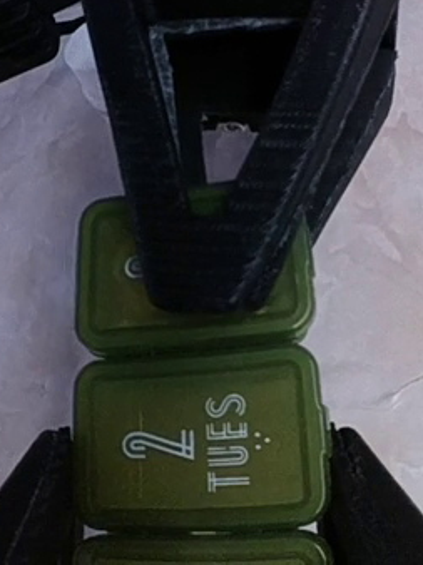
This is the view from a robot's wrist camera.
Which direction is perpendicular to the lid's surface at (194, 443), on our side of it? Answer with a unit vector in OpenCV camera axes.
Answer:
(-0.16, -0.28, -0.95)
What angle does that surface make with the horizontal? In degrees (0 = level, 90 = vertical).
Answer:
10 deg
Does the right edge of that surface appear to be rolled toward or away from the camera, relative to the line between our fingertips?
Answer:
Toward the camera
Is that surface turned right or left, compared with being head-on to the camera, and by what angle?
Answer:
11 deg left
